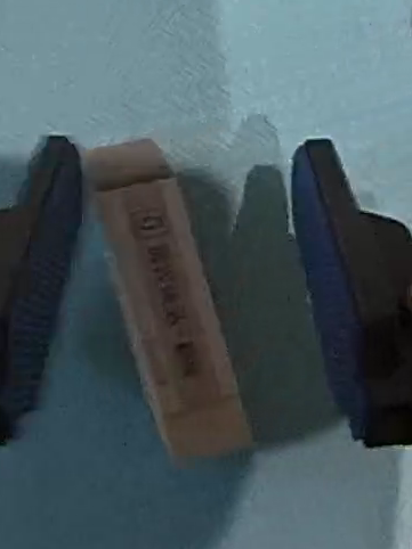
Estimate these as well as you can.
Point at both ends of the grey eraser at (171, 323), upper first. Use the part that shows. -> (131, 183) and (215, 460)
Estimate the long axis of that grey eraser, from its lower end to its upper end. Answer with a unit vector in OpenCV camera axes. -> (-0.28, -0.96, 0.04)
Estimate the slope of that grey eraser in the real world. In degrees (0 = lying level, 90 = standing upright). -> 1 deg
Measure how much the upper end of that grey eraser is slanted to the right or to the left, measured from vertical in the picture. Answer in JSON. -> {"direction": "left", "degrees": 17}
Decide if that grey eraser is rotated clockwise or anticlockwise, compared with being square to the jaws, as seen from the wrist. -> Anticlockwise
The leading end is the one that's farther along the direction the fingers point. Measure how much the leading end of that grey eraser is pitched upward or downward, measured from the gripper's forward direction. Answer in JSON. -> {"direction": "up", "degrees": 48}
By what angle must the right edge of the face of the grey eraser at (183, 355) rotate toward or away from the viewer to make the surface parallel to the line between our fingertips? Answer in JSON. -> {"turn": "toward", "degrees": 7}
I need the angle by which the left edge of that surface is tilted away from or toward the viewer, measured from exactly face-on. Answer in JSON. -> {"direction": "toward", "degrees": 7}
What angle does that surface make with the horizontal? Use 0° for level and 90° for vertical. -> 6 deg
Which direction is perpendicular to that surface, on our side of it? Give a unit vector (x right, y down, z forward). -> (0.15, -0.06, -0.99)
